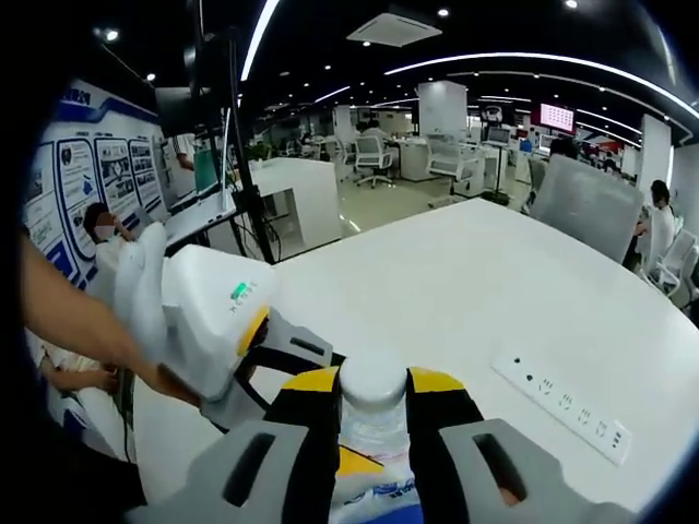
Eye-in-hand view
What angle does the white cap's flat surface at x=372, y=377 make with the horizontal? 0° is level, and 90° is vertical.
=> 4°.
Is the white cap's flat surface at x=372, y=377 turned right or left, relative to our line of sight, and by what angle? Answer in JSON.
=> {"direction": "left", "degrees": 4}
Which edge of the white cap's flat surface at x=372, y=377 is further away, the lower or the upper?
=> Upper.
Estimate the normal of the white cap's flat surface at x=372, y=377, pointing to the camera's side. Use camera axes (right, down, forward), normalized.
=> [-0.12, -0.88, -0.47]
